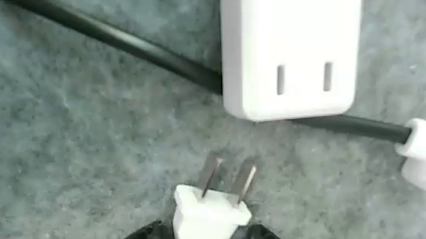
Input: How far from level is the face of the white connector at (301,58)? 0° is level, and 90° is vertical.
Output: 9°.
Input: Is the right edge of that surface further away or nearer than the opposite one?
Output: Further away.
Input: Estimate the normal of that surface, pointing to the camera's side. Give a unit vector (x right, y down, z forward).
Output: [0.18, 0.08, -0.98]
